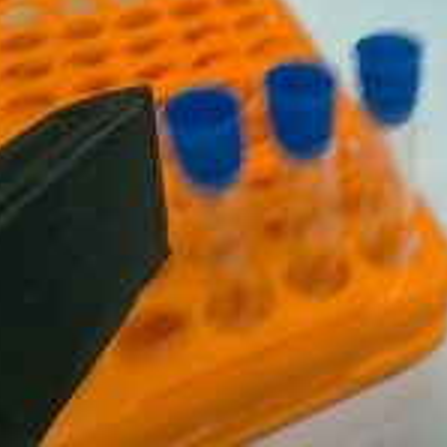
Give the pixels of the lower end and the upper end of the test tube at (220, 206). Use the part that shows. (245, 327) and (197, 89)
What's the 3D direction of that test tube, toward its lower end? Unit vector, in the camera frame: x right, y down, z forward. (0.13, 0.59, 0.79)
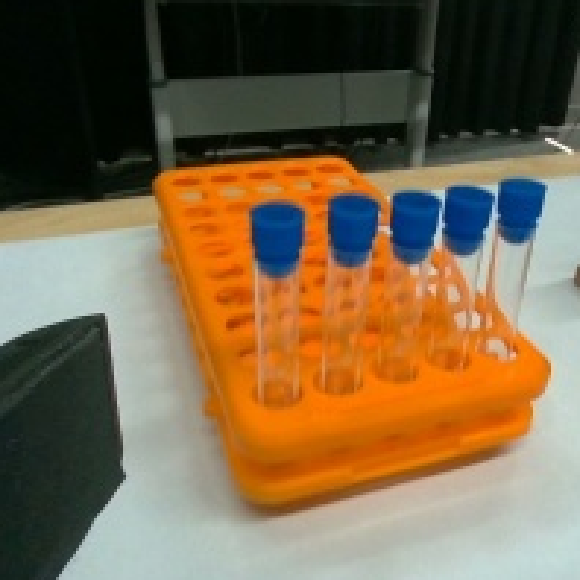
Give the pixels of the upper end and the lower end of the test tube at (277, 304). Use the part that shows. (276, 203) and (278, 406)
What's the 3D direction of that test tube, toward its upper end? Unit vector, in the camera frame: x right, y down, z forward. (0.00, -0.86, -0.52)
